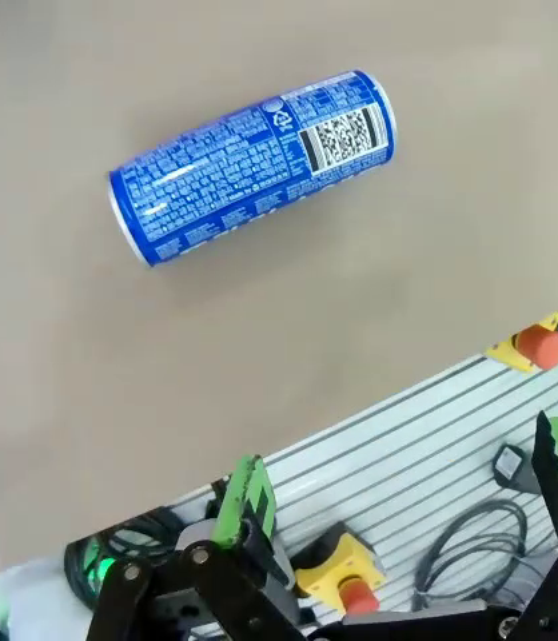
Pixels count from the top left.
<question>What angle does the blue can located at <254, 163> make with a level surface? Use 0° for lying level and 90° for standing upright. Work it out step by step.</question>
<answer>Ends: left <122, 229>; right <390, 107>
Axis, right to left (right, down, forward): [-0.89, 0.46, -0.04]
Up: [0.21, 0.32, -0.92]
Result: 0°</answer>
